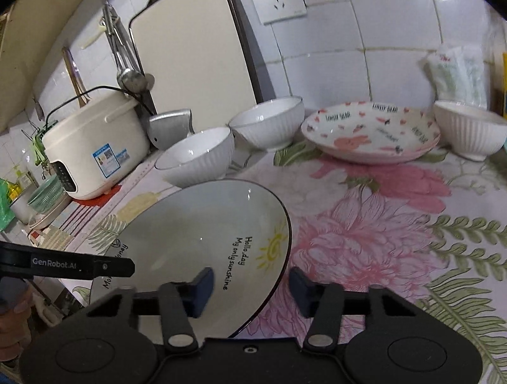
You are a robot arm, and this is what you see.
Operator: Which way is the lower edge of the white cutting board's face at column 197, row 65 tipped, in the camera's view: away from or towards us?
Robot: away
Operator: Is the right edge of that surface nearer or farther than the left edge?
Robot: nearer
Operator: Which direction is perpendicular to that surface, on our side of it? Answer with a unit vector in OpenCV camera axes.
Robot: x=-0.41, y=0.53, z=-0.74
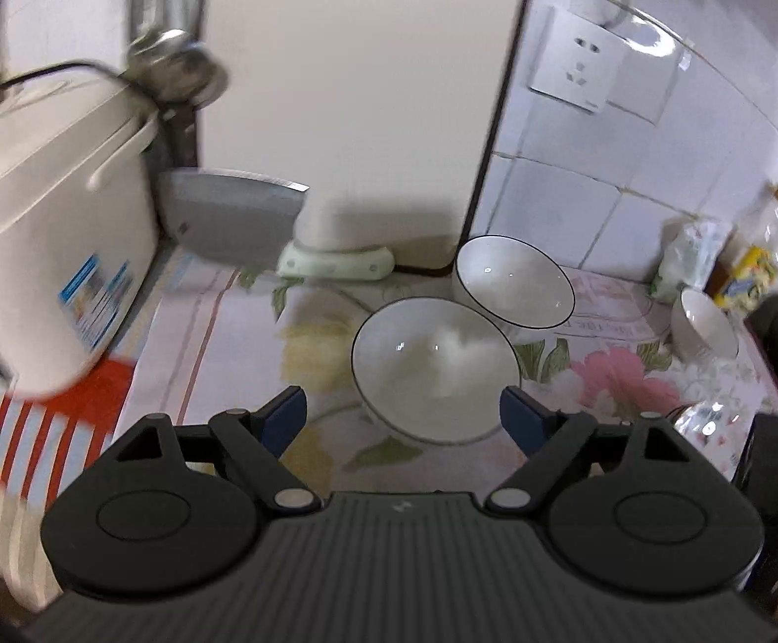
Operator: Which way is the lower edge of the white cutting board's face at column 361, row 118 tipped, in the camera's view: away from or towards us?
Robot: away
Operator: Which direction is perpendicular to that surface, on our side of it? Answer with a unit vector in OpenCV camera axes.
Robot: x=0.00, y=0.69, z=-0.72
